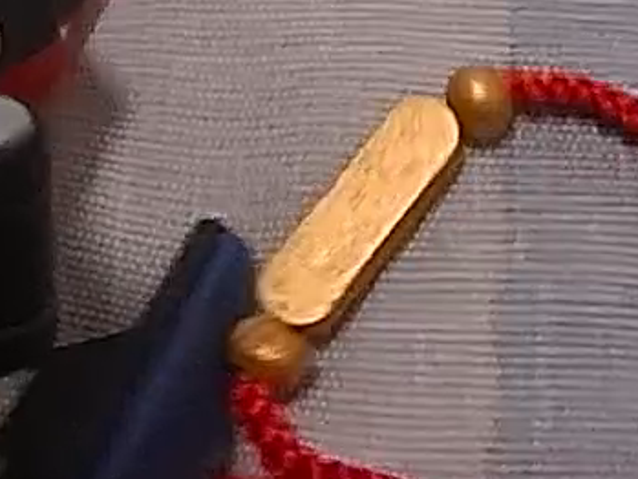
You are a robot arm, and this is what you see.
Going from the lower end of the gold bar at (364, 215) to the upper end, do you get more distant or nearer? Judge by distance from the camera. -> More distant.
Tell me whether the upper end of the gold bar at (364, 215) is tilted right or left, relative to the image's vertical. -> Right.
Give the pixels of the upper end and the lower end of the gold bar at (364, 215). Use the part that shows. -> (451, 107) and (278, 323)
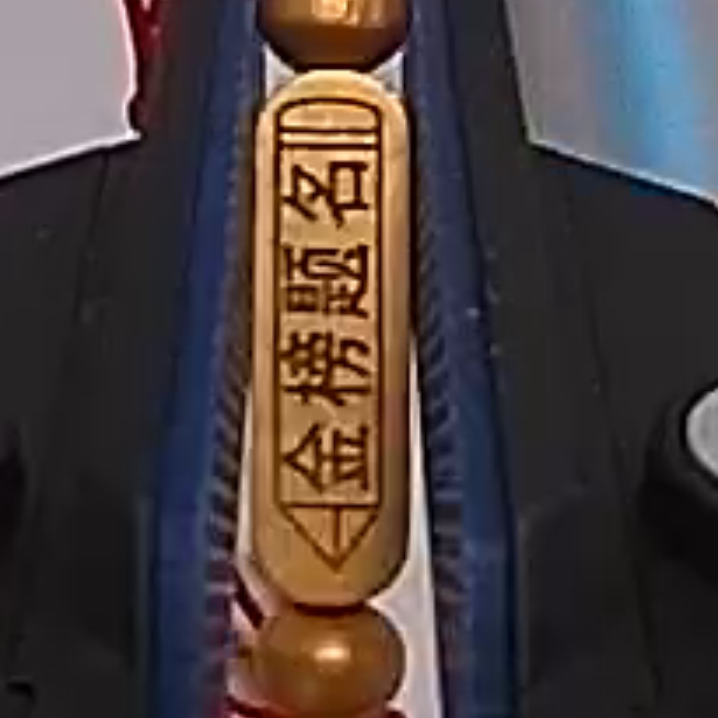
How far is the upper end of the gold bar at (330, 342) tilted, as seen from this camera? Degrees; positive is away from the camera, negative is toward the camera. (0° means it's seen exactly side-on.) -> 5
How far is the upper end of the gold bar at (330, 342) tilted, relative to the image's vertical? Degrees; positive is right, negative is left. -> 1
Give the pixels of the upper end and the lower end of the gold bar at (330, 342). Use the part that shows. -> (337, 72) and (324, 610)
